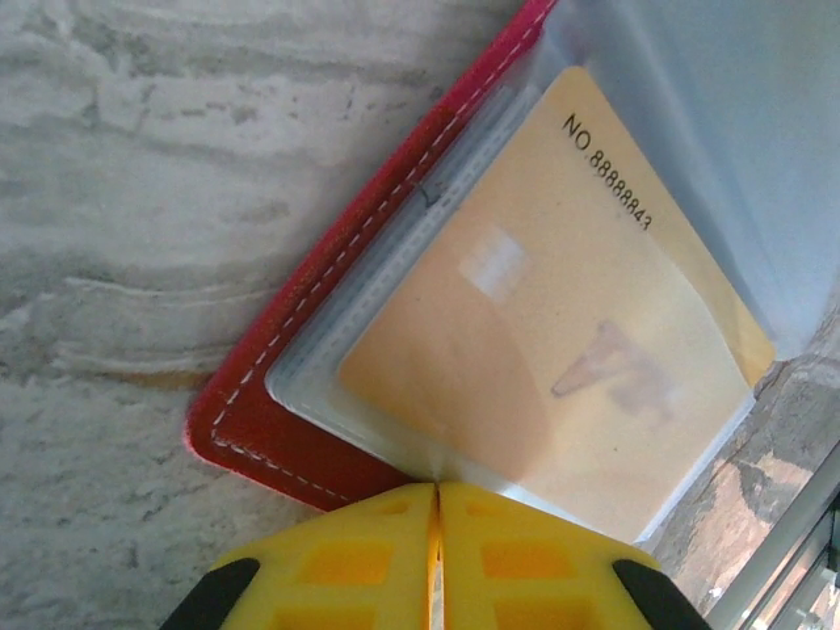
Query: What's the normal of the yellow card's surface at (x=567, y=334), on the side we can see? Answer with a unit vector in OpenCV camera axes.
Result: [0.40, 0.25, -0.88]
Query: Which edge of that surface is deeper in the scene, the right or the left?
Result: the right edge
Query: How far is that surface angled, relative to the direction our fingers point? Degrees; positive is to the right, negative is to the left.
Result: 25
